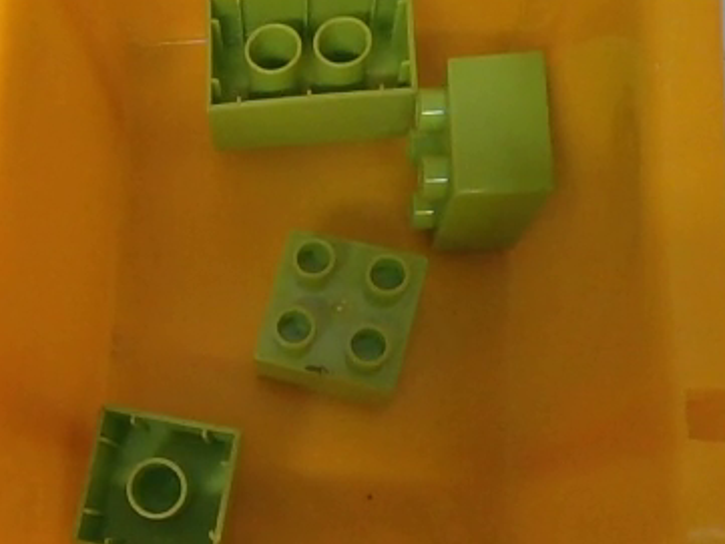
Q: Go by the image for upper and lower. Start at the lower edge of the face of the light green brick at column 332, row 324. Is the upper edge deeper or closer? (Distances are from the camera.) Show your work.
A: Normal (right, down, forward): x=0.11, y=-0.27, z=-0.96
Result: deeper
